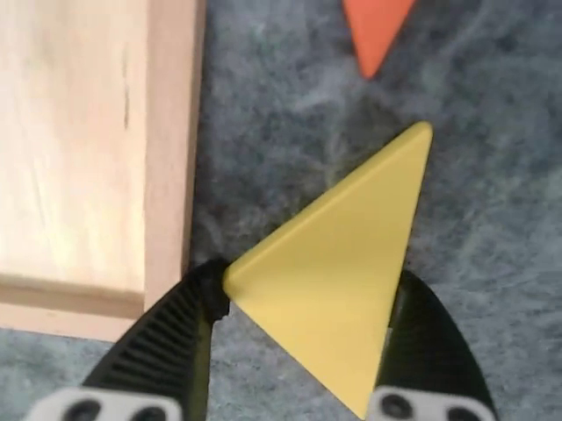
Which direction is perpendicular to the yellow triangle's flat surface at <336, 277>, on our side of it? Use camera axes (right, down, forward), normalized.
(-0.03, 0.43, -0.90)
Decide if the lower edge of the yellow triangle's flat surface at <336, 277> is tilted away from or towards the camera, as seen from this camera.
Away
